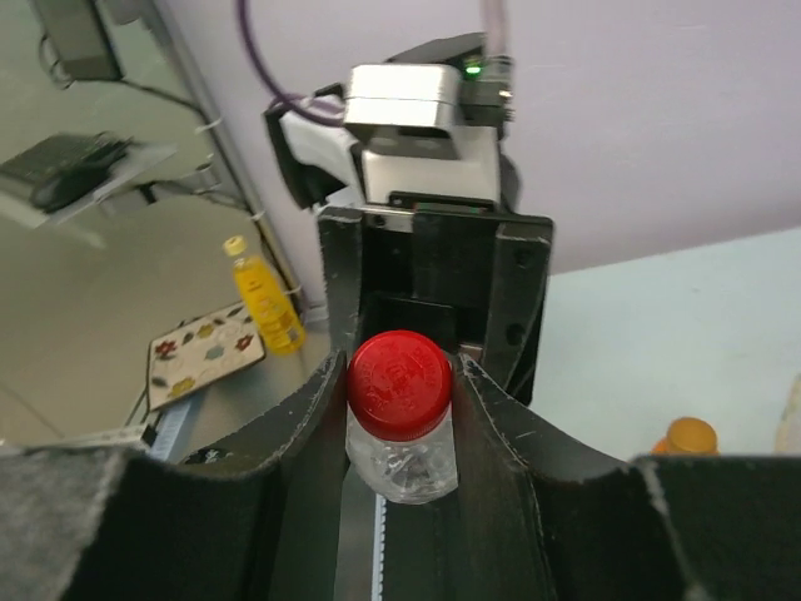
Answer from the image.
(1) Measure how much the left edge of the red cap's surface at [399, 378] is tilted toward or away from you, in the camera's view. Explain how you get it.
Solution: Normal (right, down, forward): x=-0.04, y=-0.38, z=-0.92
Result: 3 degrees away from me
